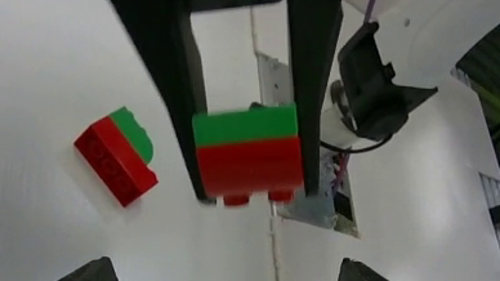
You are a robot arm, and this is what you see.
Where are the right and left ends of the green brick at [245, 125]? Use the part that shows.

[296, 119] and [194, 132]

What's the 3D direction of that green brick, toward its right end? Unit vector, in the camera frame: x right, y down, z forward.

[0.99, -0.12, -0.08]

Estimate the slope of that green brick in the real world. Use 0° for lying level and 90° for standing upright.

47°

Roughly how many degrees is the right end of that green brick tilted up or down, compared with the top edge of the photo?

7° up

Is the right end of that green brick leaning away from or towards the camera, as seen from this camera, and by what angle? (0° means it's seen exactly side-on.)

5° towards

